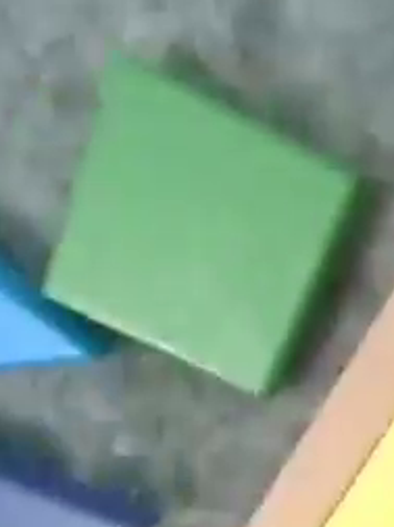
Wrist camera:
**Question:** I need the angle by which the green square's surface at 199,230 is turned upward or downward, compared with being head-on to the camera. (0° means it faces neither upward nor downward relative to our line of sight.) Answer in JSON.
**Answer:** {"direction": "down", "degrees": 2}

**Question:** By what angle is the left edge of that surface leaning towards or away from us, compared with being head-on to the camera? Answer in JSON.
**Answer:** {"direction": "away", "degrees": 22}

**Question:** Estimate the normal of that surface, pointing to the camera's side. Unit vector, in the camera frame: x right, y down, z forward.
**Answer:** [-0.37, 0.07, -0.93]

